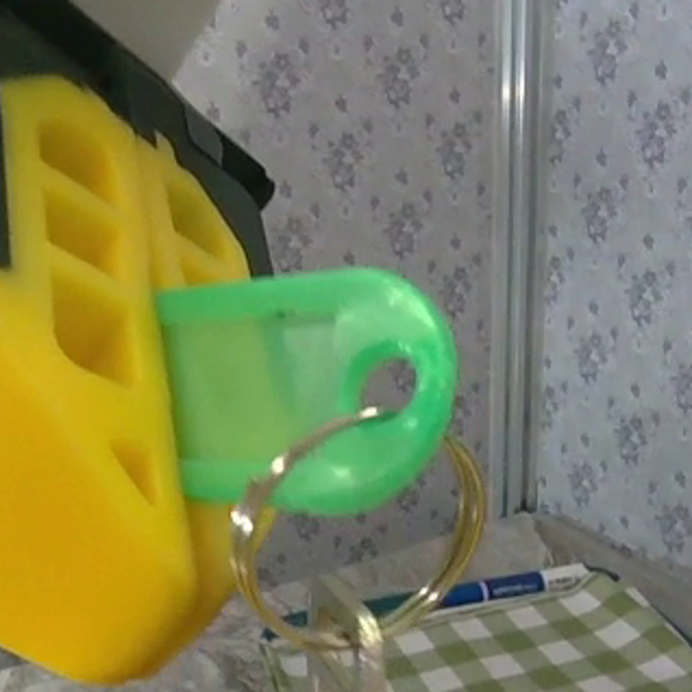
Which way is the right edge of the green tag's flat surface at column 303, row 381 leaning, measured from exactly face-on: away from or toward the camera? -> toward
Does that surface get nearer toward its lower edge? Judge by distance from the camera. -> yes
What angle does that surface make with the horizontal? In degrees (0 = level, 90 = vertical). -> 60 degrees
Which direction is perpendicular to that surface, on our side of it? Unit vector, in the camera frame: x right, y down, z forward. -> (-0.57, -0.26, -0.78)
